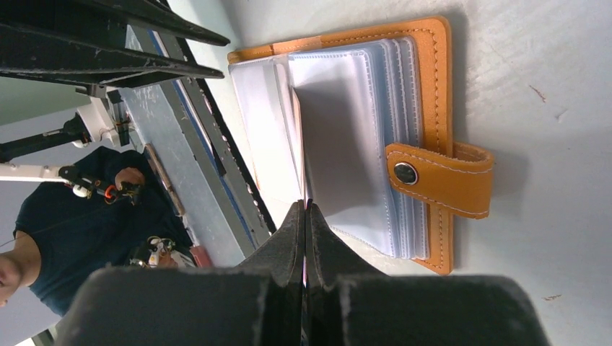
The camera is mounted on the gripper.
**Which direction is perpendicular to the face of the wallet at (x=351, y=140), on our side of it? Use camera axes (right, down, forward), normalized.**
[-0.75, 0.44, -0.49]

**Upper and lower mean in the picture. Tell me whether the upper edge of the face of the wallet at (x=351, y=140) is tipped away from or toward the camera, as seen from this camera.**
toward the camera

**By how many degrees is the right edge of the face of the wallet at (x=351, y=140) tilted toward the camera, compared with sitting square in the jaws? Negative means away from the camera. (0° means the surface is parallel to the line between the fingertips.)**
49

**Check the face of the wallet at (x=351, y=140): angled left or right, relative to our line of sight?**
left

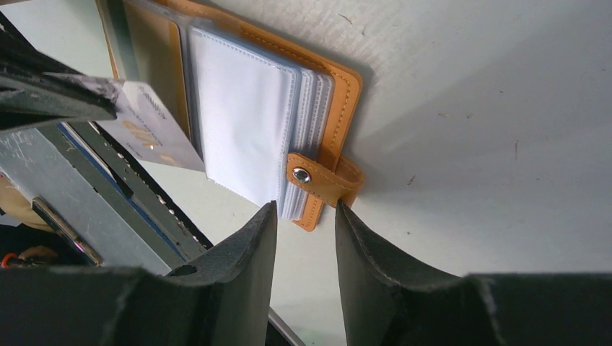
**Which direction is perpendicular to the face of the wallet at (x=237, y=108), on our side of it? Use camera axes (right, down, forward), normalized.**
[-0.53, 0.53, -0.67]

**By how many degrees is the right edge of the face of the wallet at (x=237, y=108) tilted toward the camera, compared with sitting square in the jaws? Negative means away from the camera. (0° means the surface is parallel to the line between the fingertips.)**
32

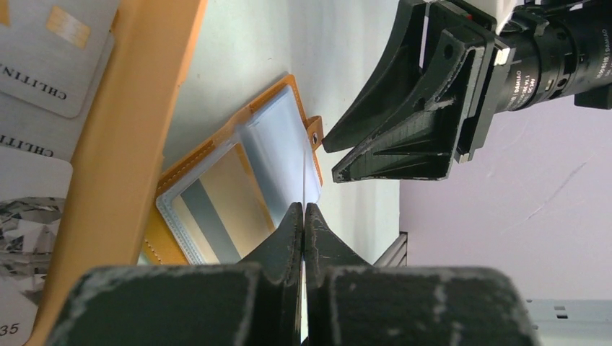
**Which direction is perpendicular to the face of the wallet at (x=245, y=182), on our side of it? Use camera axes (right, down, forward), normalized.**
[0.87, 0.02, -0.49]

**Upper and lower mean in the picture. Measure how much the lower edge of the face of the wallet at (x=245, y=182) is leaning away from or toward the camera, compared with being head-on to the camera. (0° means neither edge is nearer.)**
away from the camera by 4 deg

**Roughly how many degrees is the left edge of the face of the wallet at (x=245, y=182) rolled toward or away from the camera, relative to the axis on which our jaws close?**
toward the camera by 61 deg

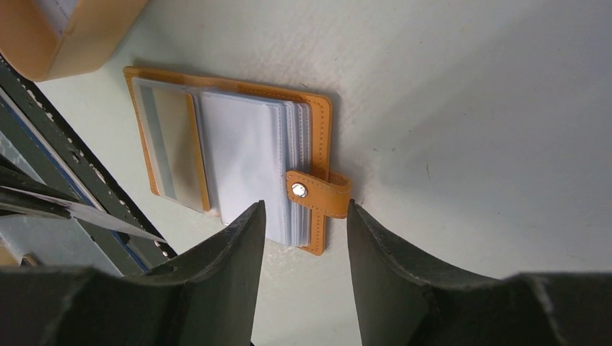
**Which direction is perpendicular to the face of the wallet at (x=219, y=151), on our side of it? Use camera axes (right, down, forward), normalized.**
[-0.50, 0.40, -0.77]

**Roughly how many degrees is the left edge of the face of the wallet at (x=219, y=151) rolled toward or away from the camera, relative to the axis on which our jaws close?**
away from the camera by 30 deg

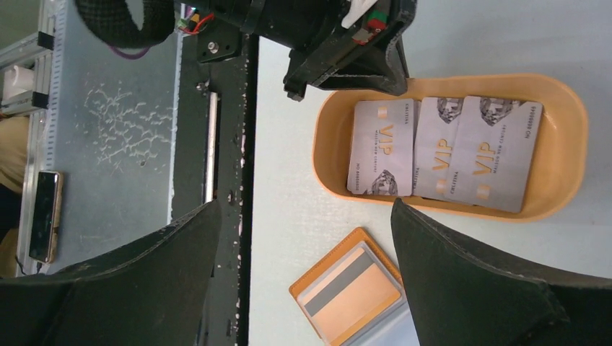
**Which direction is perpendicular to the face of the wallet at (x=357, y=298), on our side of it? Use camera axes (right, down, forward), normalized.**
[-0.48, -0.11, -0.87]

